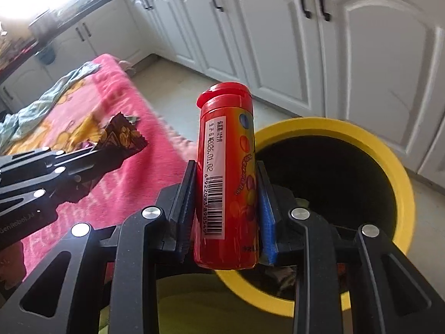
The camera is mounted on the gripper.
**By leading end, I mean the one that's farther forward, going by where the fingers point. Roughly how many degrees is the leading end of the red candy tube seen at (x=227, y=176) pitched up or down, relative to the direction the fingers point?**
up by 46 degrees

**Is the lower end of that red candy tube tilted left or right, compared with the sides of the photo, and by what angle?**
right by 1 degree

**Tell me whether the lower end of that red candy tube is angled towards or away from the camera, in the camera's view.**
towards

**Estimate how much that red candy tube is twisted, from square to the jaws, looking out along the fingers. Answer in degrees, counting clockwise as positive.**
-2

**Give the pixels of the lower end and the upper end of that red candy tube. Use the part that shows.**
(x=229, y=269) and (x=224, y=82)

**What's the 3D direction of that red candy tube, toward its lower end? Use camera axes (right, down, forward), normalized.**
x=0.02, y=0.96, z=-0.27

